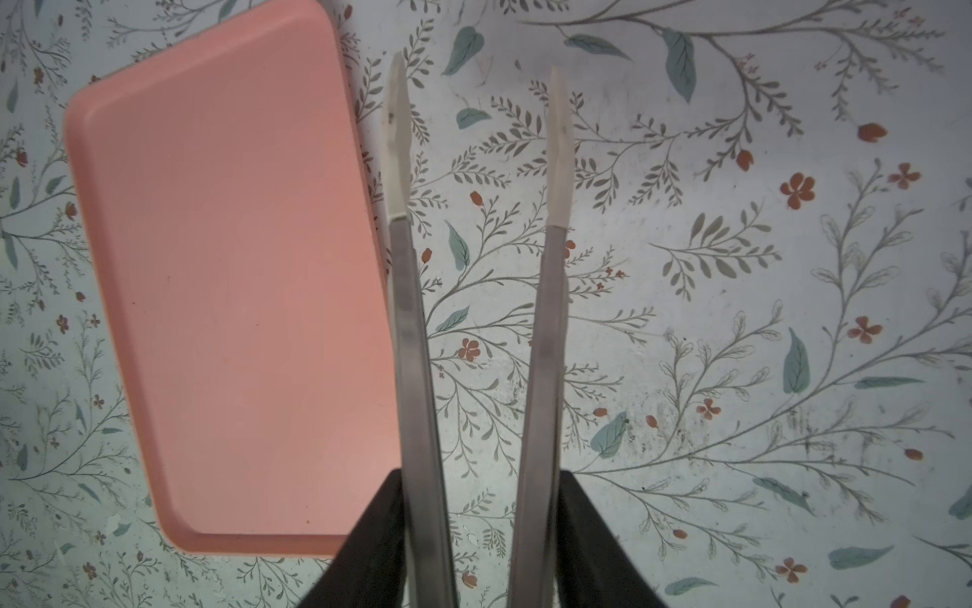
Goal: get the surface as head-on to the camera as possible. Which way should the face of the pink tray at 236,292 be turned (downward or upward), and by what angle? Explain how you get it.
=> Normal (right, down, forward): [-0.22, 0.14, -0.96]
Result: turn it 10° upward
